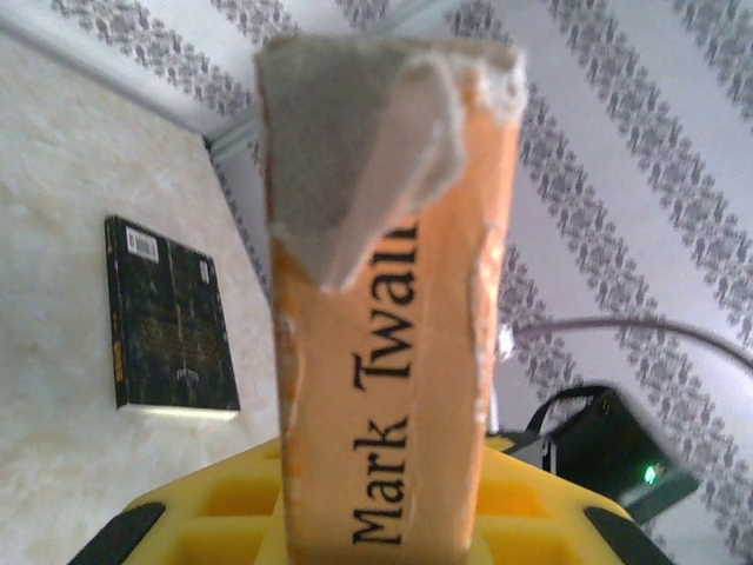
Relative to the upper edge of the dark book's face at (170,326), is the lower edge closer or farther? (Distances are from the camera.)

Closer.

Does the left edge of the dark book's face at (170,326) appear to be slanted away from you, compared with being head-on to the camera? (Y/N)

N

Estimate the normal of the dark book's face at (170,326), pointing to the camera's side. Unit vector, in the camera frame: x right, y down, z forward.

(0.85, -0.46, -0.27)

